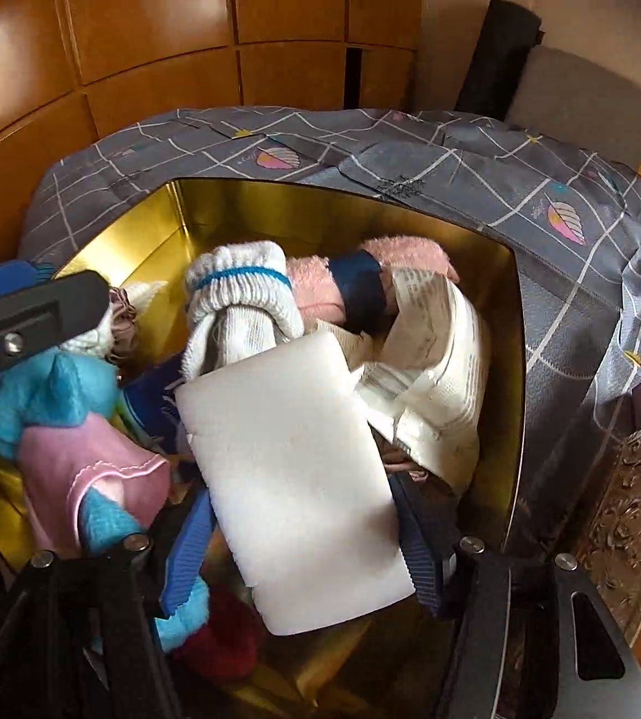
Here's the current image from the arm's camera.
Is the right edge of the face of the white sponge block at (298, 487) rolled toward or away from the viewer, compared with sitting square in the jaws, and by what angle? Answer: Toward the viewer by 1 deg
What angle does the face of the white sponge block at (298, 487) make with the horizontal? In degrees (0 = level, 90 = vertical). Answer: 22 deg
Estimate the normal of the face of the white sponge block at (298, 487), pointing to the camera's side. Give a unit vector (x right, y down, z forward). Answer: [0.03, -0.22, -0.98]
